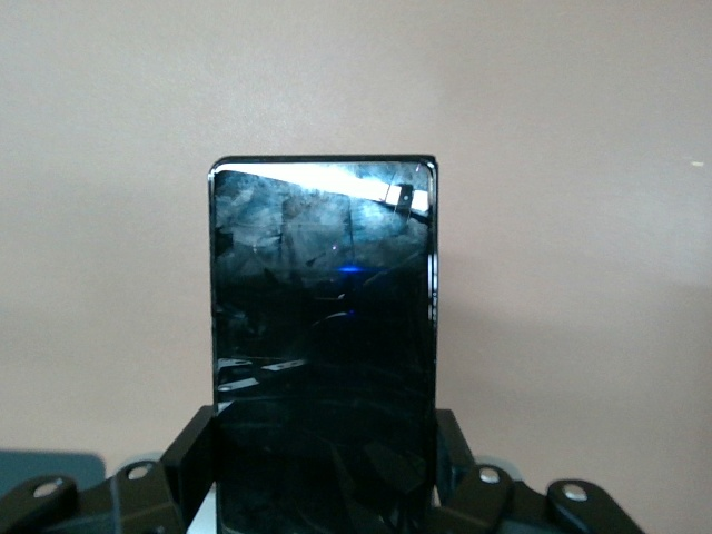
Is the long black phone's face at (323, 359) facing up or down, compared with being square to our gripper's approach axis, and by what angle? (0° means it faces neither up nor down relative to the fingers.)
3 degrees up
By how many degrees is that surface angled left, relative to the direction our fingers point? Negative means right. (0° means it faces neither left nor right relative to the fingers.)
3
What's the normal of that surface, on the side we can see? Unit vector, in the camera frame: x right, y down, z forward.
x=-0.06, y=0.06, z=-1.00
